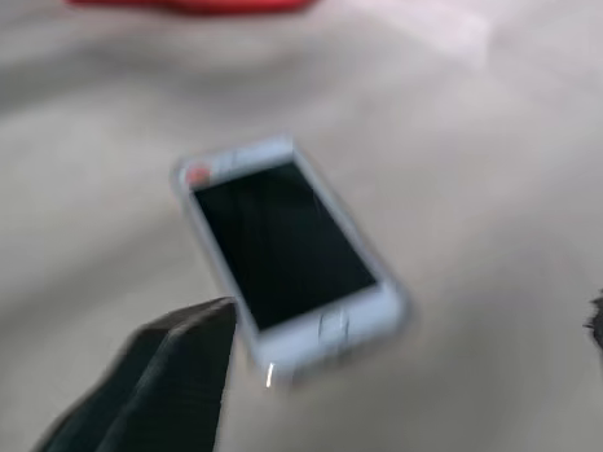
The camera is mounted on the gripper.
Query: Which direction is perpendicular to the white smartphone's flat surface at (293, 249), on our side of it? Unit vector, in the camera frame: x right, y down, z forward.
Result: (-0.04, -0.70, -0.71)
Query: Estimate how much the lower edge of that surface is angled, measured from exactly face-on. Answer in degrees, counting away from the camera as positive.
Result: -42
